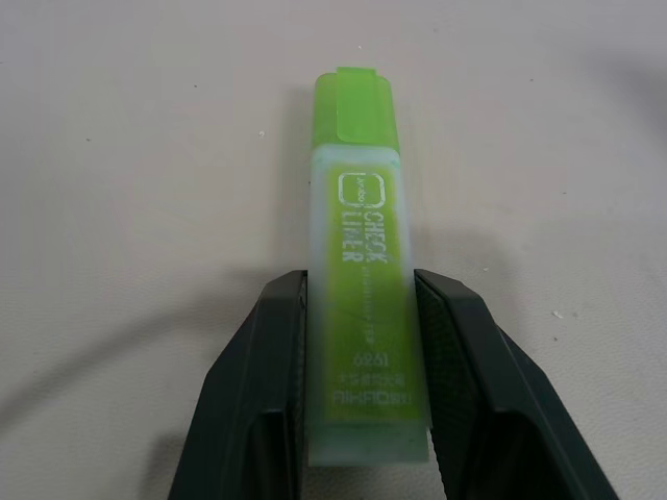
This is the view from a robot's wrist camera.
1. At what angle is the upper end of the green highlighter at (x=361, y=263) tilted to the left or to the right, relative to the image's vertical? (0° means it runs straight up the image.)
2 degrees left
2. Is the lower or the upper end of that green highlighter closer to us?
Lower
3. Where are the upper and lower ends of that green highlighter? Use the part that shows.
(x=352, y=66) and (x=369, y=465)
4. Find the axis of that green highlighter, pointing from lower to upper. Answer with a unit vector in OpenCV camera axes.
x=0.00, y=-0.85, z=0.52
